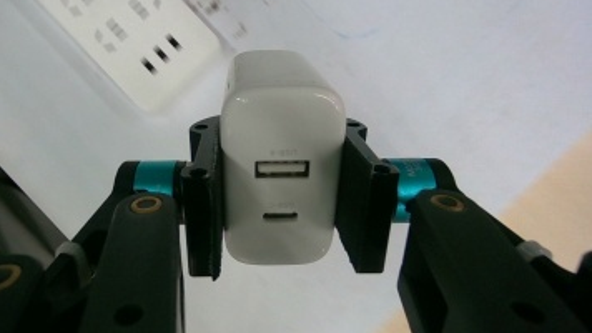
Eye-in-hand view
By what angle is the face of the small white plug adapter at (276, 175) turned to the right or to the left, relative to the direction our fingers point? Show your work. Normal (right, down, forward): [0.16, 0.39, -0.91]
Fingers: [-0.15, -0.36, 0.92]
Result: 1 deg right.
